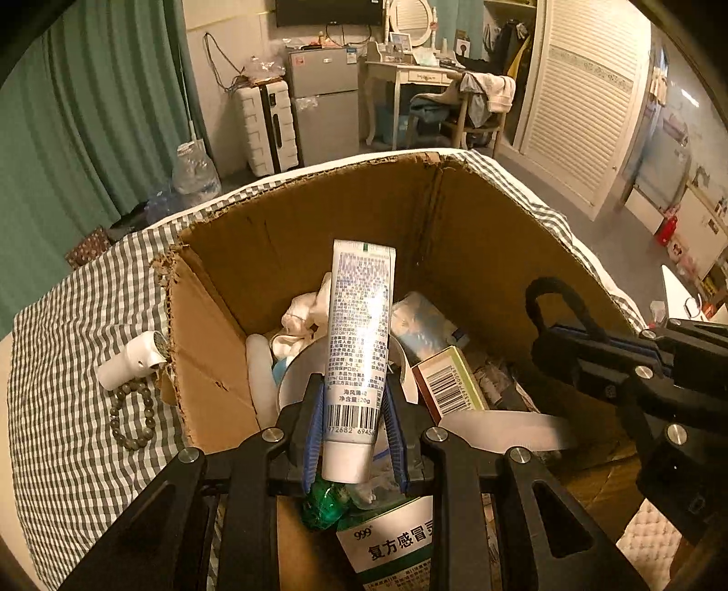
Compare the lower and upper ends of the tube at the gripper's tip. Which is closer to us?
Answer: lower
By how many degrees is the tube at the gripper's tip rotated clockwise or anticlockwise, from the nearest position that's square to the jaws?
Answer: clockwise by 6°
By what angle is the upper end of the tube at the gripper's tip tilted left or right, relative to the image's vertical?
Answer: right by 5°
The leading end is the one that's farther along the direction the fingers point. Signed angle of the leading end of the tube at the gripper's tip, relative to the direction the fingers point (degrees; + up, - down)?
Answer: 50
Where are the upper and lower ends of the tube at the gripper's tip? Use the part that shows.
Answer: <365, 242> and <345, 483>
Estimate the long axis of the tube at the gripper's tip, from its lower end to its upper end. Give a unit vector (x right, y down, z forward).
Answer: [0.07, -0.88, 0.47]
